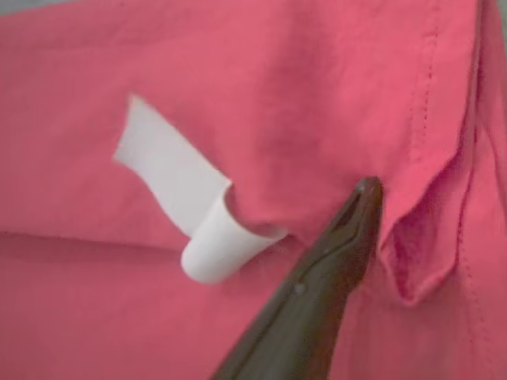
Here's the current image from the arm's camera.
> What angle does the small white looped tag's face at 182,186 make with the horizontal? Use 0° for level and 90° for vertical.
14°
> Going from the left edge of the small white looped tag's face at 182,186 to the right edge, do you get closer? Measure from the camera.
yes
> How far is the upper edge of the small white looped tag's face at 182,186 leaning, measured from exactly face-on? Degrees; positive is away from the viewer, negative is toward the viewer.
2
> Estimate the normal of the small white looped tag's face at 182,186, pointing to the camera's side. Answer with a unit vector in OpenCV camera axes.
(-0.69, -0.01, -0.73)
